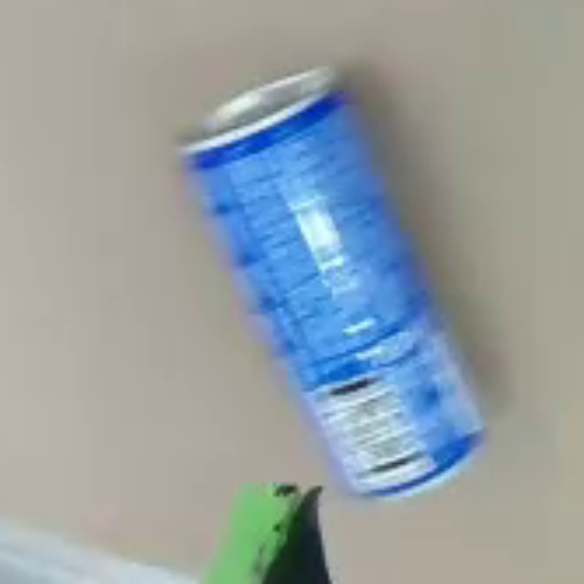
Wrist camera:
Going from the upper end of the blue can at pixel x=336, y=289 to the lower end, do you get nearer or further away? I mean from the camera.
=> Further away.
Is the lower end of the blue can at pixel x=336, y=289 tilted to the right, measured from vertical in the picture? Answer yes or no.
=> Yes.
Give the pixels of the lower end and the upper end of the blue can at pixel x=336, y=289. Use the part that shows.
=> x=424, y=488 and x=256, y=88
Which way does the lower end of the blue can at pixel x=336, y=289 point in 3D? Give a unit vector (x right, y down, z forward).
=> x=0.38, y=0.87, z=0.31
